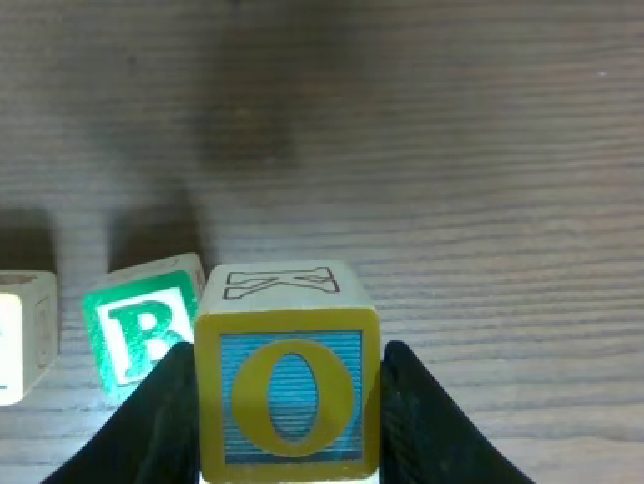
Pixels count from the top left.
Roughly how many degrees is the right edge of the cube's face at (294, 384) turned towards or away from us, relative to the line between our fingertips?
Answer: 1 degree towards
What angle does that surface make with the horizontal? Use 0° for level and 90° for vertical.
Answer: 8 degrees
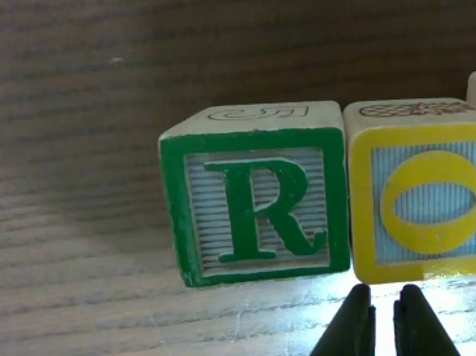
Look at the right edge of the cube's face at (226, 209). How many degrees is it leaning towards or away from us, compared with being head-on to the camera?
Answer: 12 degrees towards
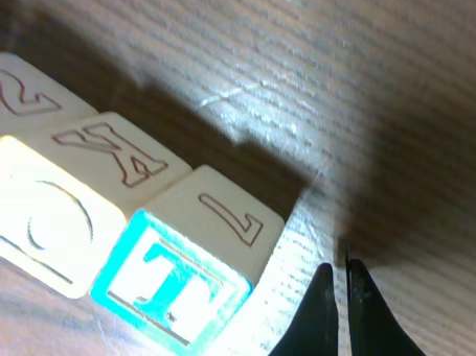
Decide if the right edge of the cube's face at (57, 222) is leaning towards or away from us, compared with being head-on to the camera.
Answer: Towards
